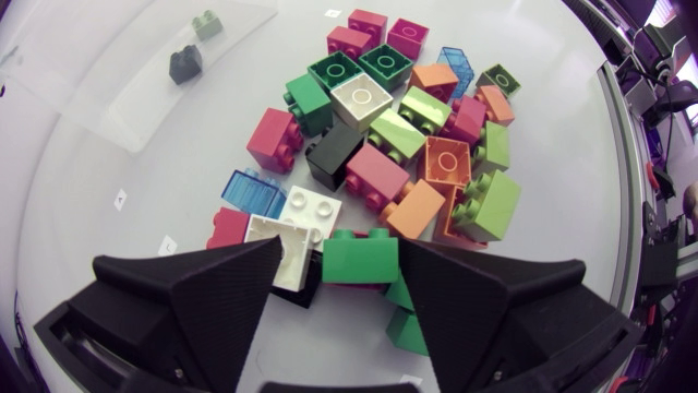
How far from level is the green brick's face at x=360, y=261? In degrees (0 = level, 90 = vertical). 6°
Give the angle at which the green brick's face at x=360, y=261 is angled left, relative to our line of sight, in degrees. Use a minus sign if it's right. 2
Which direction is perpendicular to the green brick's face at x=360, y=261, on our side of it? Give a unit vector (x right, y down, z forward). x=-0.08, y=-0.24, z=-0.97
